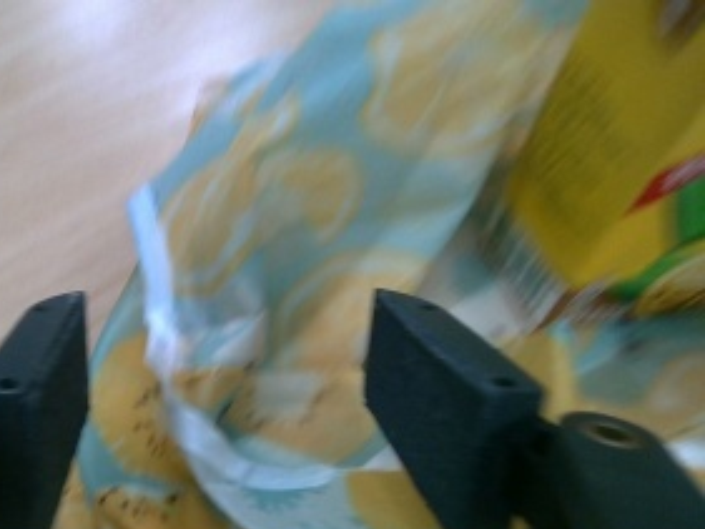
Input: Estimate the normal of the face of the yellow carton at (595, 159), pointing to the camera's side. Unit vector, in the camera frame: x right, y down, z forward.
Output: (-0.92, 0.20, -0.34)
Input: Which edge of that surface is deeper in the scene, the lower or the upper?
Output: The lower edge.
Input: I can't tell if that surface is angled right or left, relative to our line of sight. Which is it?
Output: Left.
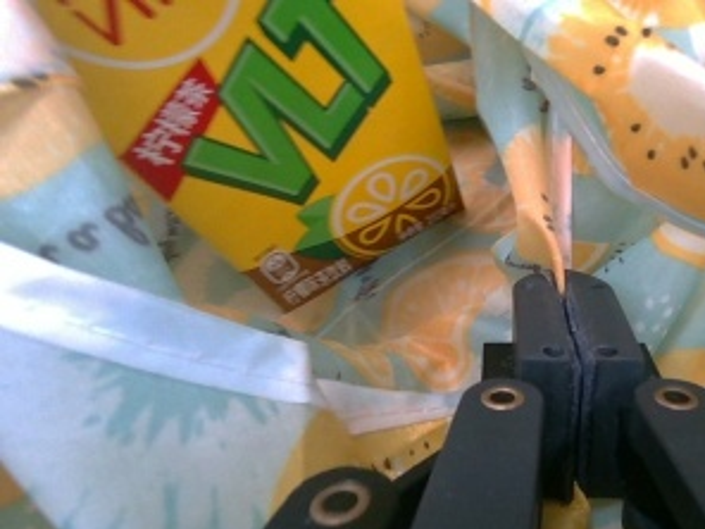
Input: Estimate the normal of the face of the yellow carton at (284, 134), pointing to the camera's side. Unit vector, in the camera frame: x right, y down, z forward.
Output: (0.37, 0.66, -0.65)
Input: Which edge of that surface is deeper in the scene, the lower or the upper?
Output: The lower edge.
